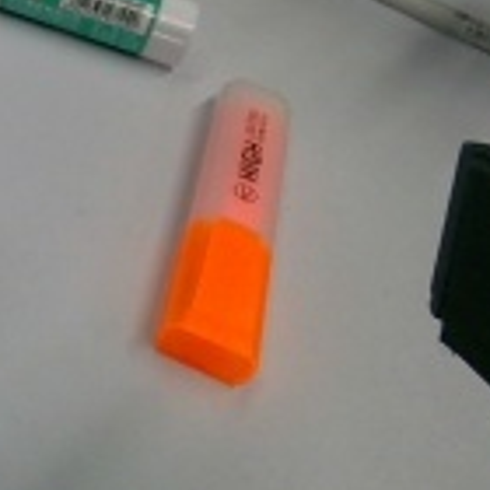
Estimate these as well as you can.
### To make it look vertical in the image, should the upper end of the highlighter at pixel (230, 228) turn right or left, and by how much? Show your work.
Ends: upper (258, 83); lower (201, 376)
Result: turn it left by 11°

